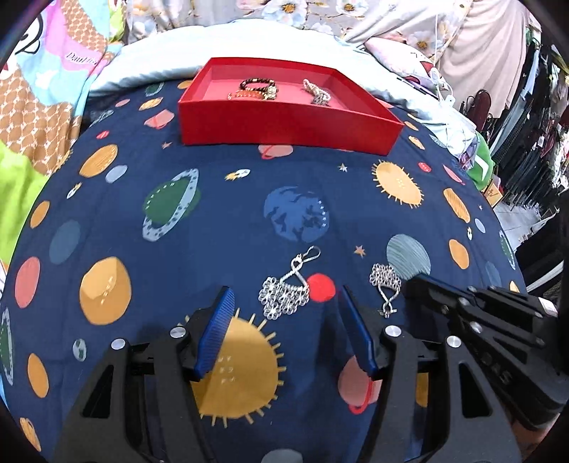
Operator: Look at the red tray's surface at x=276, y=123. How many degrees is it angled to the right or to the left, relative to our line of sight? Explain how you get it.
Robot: Normal (right, down, forward): (0.15, 0.85, -0.51)
Result: 8 degrees to the right
